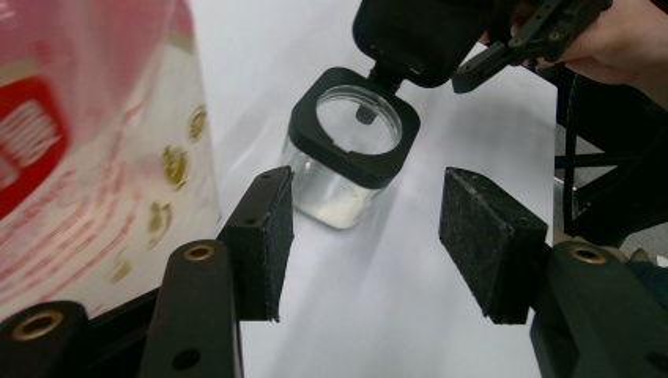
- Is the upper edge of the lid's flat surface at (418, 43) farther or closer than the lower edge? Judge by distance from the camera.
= Closer
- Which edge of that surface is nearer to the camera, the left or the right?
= Right
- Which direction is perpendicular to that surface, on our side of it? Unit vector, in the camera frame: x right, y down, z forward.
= [-0.44, 0.64, -0.63]
